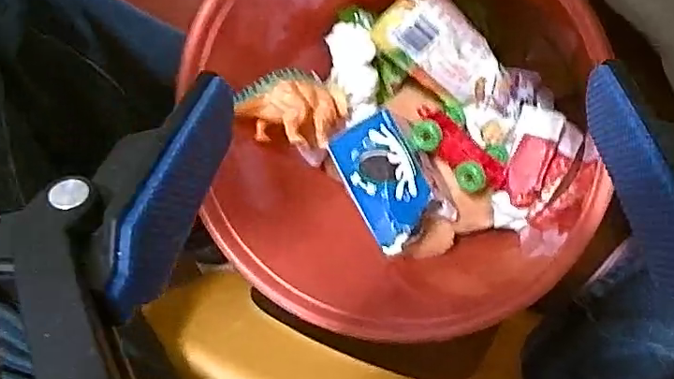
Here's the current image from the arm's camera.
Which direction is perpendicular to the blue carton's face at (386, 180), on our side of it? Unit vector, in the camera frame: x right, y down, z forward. (-0.46, -0.01, -0.89)
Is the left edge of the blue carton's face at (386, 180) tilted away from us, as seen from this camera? yep
